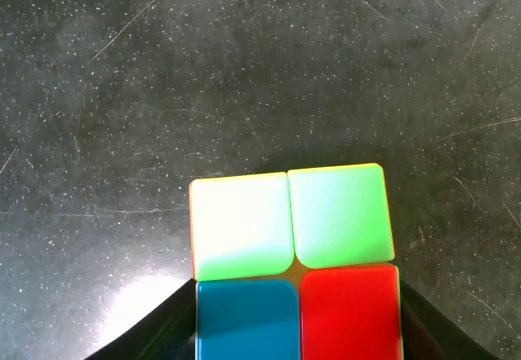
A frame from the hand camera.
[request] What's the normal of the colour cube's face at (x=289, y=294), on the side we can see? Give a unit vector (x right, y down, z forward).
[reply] [-0.05, -0.17, -0.98]
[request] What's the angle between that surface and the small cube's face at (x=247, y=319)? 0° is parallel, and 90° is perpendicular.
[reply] 3 deg
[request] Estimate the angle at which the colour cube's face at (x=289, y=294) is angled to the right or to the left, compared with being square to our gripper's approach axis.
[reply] 5 deg right
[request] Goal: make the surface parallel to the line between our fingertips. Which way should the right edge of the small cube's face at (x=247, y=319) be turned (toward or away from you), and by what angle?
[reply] turn it 3 deg toward me
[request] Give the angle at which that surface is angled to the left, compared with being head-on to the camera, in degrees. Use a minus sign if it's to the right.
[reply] 6
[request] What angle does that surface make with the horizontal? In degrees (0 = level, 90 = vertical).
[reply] 2 deg
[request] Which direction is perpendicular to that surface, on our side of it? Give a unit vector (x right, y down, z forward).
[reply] [-0.07, -0.12, -0.99]
